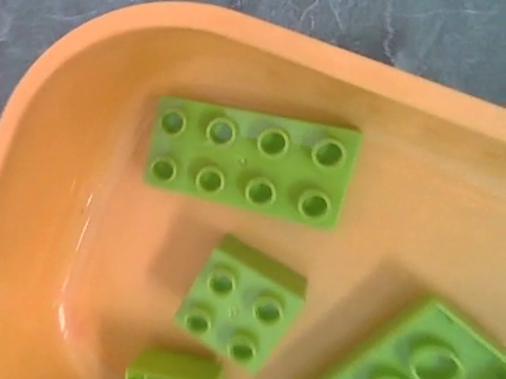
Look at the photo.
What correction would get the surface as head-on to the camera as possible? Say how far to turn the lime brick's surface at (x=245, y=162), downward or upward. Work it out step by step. Normal (right, down, forward): (-0.07, 0.18, -0.98)
Result: Turn it upward by 8 deg
